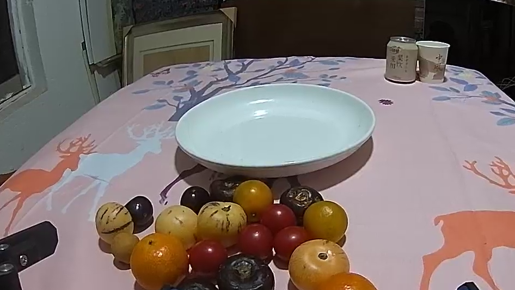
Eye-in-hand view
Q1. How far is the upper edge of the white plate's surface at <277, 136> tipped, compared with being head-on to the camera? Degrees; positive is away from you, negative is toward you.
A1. 63

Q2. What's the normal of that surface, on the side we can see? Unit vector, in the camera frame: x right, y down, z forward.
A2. (-0.10, -0.88, -0.47)

